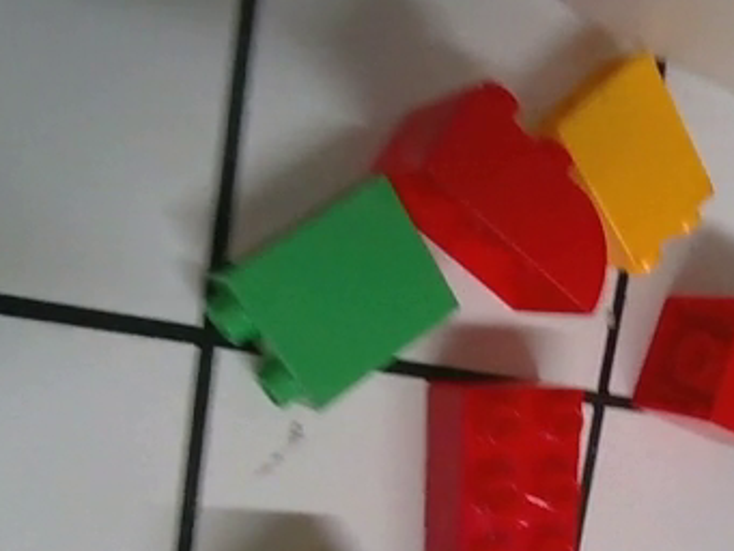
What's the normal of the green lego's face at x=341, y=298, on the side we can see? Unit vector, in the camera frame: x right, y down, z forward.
x=0.35, y=0.00, z=-0.94
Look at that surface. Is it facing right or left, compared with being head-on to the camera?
right
